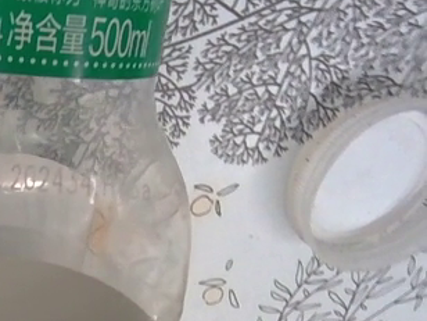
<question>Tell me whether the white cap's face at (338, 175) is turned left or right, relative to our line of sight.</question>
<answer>right</answer>
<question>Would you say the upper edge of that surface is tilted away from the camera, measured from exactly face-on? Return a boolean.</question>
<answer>false</answer>
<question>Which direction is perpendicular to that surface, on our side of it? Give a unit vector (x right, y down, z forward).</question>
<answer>[0.37, 0.33, -0.87]</answer>
